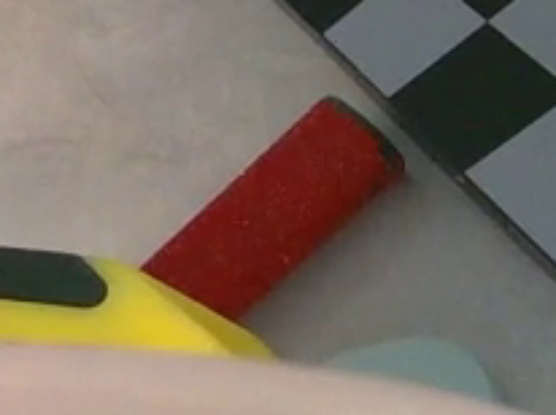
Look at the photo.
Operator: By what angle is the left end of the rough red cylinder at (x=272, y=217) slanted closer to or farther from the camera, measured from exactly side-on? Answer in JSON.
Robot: {"direction": "none", "degrees": 0}
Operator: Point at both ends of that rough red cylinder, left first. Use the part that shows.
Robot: (x=177, y=304) and (x=372, y=126)
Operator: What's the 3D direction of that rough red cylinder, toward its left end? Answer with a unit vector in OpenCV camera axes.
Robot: x=-0.72, y=0.69, z=-0.01
